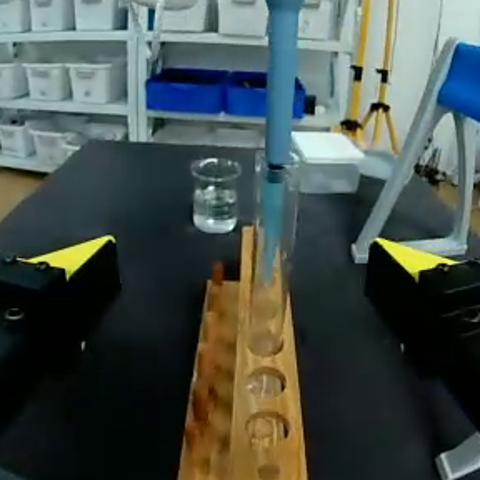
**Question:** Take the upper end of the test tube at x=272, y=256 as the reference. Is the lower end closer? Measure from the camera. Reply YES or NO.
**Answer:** NO

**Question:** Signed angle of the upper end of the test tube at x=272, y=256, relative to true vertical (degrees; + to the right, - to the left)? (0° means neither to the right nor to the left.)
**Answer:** -1

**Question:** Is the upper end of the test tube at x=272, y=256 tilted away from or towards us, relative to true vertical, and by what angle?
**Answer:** 1° away from us.

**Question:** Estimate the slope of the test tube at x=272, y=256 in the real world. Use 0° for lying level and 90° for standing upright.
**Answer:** 89°.

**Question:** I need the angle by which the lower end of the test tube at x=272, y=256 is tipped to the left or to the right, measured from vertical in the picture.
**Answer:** 6° to the left.

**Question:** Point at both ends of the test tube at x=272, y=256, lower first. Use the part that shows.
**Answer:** x=260, y=355 and x=281, y=155

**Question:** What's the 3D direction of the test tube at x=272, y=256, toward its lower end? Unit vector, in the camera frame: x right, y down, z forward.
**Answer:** x=-0.04, y=0.82, z=0.56

